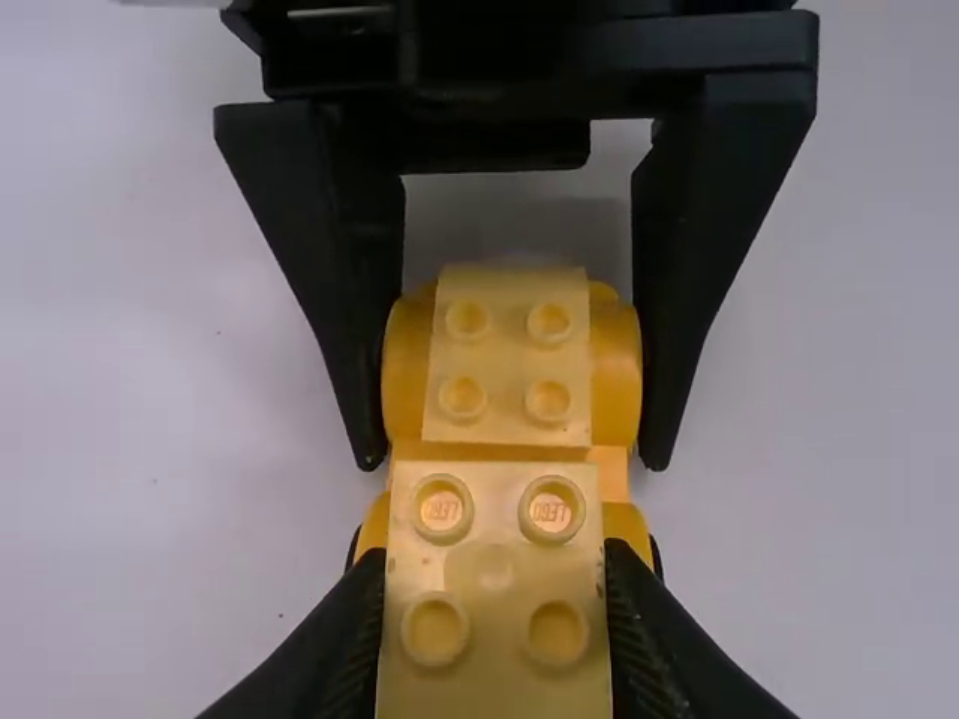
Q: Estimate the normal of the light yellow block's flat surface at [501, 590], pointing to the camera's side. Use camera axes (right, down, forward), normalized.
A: [-0.07, -0.38, -0.92]
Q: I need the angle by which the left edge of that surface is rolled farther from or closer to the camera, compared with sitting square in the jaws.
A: Farther by 3 degrees
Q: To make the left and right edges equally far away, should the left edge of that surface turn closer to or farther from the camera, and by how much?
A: Turn it closer to the camera by 2 degrees
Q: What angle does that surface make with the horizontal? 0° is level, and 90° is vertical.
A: 3 degrees
